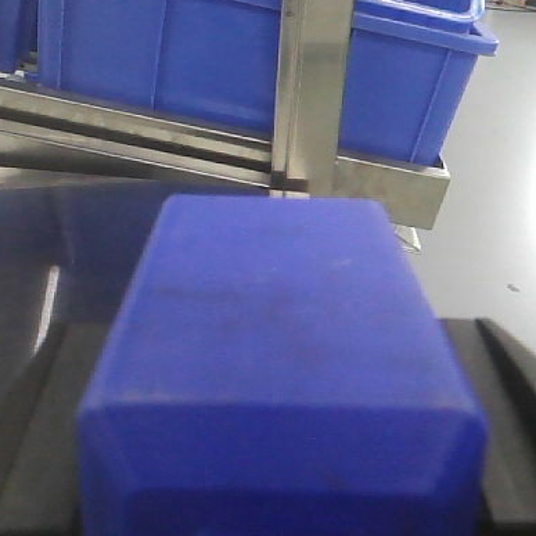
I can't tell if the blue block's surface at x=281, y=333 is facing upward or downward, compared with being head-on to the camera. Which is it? Up
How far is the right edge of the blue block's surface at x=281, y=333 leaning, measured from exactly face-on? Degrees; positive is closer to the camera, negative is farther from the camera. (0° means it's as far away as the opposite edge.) -3
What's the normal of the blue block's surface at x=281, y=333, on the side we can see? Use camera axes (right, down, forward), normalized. [0.02, -0.88, -0.48]
